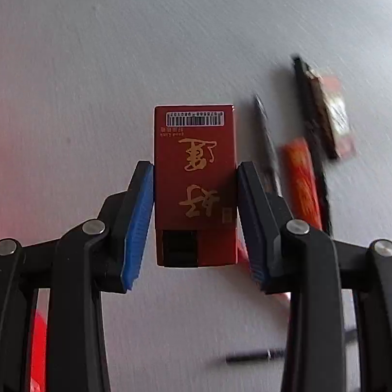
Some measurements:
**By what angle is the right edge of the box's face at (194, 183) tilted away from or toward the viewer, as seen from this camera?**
0°.

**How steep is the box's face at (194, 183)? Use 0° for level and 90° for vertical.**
6°.

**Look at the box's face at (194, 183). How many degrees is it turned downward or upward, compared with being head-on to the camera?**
Down by 2°.

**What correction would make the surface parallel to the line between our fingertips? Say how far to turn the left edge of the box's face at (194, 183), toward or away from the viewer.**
Turn it toward the viewer by 1°.

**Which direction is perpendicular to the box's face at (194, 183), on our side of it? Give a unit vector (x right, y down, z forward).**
x=0.00, y=0.07, z=-1.00

